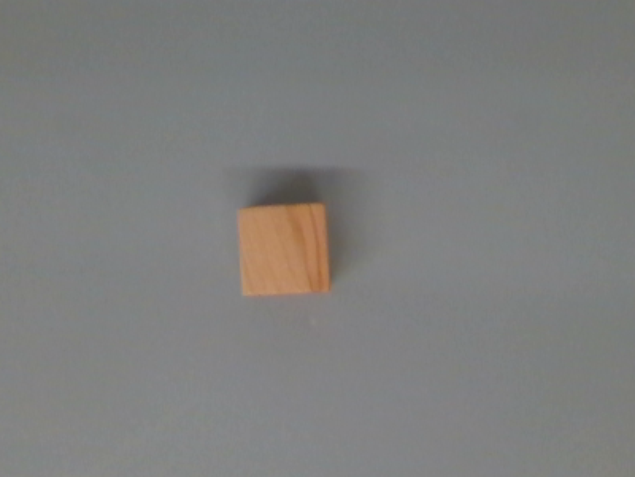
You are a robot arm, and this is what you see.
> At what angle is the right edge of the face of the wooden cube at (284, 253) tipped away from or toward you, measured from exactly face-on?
2 deg toward me.
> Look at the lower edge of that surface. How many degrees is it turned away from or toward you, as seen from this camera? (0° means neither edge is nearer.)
0 deg.
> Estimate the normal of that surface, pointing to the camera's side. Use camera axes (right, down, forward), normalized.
[0.00, -0.02, -1.00]
